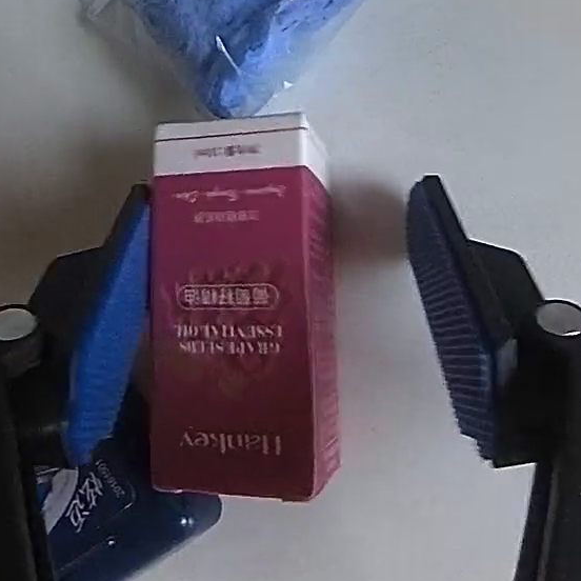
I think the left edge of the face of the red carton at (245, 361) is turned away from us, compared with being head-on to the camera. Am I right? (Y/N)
Y
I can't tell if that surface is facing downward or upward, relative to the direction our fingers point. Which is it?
upward
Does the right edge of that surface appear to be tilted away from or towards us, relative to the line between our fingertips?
towards us
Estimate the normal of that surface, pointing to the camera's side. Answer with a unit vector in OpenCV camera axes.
(-0.22, -0.06, -0.97)
